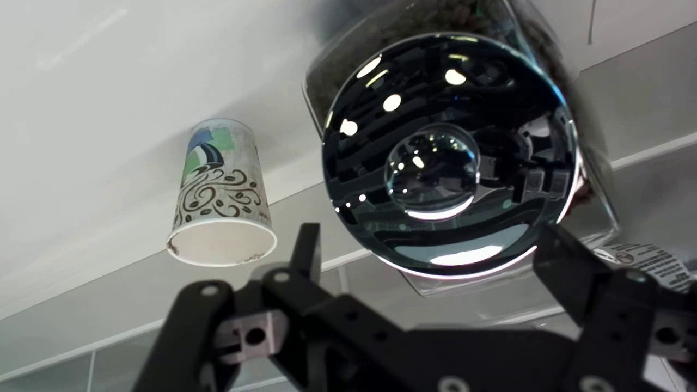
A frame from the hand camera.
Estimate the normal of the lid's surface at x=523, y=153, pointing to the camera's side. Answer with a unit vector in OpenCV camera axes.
[-0.22, 0.19, -0.96]
